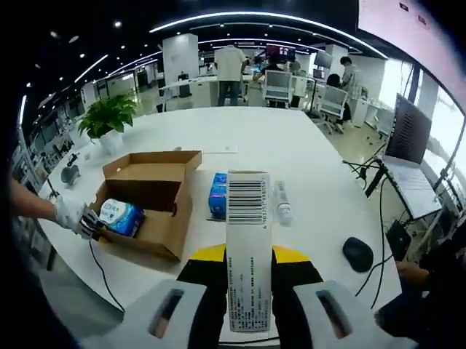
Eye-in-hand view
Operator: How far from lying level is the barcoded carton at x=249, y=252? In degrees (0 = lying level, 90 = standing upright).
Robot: 28 degrees
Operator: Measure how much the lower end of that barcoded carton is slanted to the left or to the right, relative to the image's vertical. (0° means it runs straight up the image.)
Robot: To the right by 3 degrees
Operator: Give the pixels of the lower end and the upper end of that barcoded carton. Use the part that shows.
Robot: x=254, y=332 and x=244, y=170
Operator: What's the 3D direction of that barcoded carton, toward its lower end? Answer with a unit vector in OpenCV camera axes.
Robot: x=0.03, y=0.93, z=-0.36
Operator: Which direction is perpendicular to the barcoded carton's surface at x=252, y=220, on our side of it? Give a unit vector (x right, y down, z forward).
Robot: x=-0.03, y=-0.32, z=-0.95
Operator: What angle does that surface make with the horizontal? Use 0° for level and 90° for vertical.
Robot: 30 degrees
